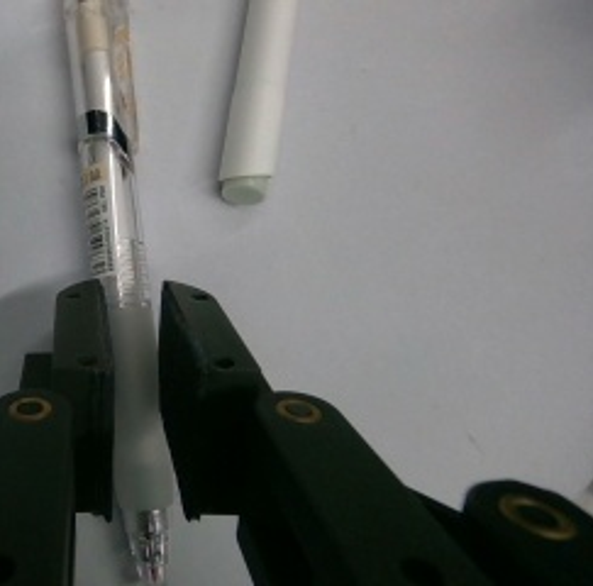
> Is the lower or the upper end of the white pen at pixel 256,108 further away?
Upper
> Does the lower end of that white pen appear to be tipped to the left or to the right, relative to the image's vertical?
Left
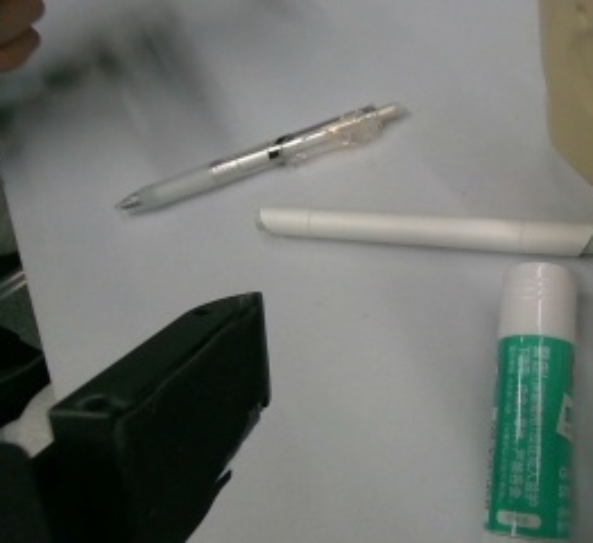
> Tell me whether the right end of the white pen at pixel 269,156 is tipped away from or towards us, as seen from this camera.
Towards
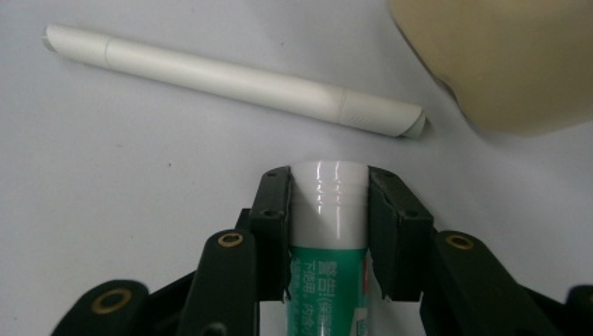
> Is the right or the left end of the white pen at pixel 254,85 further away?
Left
